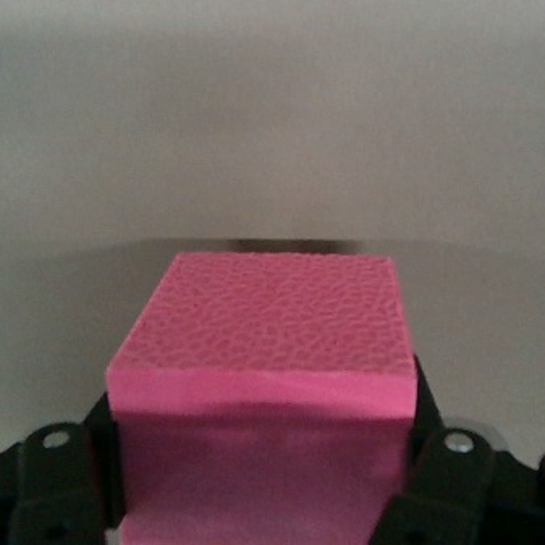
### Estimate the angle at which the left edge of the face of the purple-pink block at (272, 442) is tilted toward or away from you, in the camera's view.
6 degrees away

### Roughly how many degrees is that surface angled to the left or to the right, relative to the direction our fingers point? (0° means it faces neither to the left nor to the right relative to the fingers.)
1 degree left

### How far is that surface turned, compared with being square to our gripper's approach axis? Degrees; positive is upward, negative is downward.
-10

